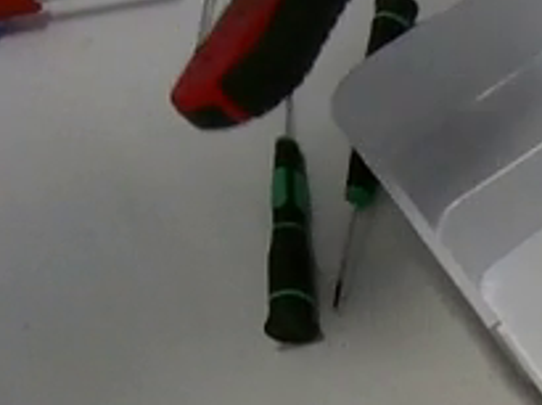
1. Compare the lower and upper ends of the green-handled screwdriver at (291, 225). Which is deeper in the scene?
Upper.
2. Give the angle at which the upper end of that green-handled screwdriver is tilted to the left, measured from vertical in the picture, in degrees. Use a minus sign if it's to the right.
2
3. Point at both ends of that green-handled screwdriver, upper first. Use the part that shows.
(287, 98) and (294, 345)
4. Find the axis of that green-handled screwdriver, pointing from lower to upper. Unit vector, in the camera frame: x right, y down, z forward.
[0.04, -0.72, 0.70]
